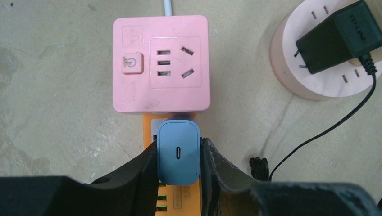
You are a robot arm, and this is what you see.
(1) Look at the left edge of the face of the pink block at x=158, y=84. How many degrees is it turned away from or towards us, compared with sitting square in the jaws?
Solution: Away from us by 4°.
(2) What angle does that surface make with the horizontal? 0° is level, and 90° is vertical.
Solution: 3°.
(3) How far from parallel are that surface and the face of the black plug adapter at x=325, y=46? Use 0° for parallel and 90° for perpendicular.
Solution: 87°.
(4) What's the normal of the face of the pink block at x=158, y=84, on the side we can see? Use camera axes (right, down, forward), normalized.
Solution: (-0.07, -0.05, -1.00)
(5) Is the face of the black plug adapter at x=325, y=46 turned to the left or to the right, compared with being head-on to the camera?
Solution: To the left.
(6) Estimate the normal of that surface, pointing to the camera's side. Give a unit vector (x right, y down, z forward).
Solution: (-0.91, 0.41, -0.01)
